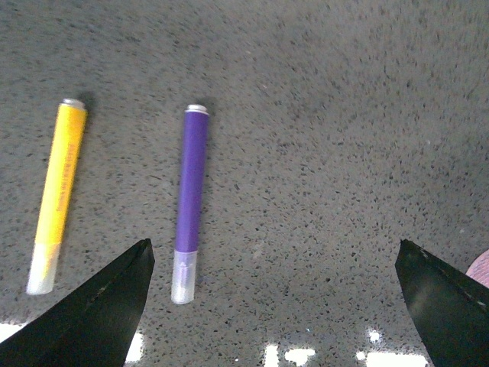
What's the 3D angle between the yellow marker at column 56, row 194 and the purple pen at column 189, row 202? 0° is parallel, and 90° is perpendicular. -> 9°
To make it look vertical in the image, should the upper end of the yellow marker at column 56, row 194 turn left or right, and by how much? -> turn it left by 11°
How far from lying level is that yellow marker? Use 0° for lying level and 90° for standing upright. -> 3°
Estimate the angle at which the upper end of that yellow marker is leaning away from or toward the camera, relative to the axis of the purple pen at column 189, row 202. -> toward the camera by 7°
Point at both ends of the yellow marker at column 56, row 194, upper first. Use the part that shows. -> column 74, row 99 and column 38, row 294
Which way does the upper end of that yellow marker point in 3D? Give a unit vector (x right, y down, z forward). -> (0.21, -0.98, -0.03)
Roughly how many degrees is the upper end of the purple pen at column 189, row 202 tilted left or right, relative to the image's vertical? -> right by 4°
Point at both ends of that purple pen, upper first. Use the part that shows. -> column 196, row 104 and column 182, row 303
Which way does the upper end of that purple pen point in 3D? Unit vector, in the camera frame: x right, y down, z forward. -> (0.07, -1.00, 0.01)
